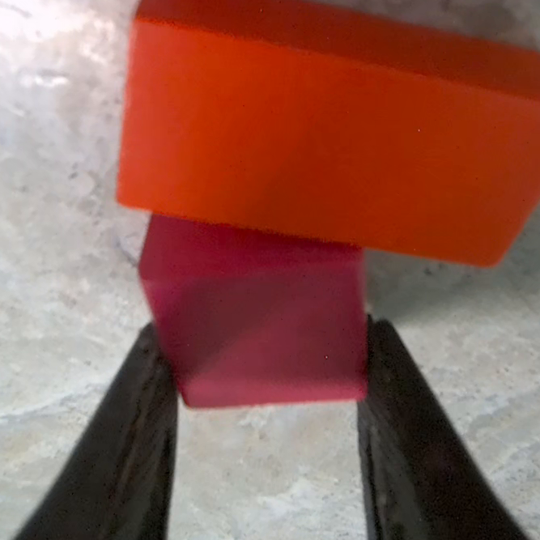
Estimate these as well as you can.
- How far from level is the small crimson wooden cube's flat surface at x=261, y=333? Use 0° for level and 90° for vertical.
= 1 degree
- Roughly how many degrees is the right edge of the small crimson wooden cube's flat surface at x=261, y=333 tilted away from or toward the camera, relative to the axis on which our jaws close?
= away by 2 degrees
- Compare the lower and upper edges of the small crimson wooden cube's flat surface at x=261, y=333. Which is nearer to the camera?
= upper
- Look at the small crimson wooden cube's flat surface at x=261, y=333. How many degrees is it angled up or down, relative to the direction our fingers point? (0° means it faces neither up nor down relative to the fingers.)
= down by 4 degrees
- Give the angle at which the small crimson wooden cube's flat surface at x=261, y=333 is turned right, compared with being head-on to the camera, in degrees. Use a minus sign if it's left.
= 4
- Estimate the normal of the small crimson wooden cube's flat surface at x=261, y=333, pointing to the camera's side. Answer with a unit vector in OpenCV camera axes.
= (0.05, 0.74, -0.67)
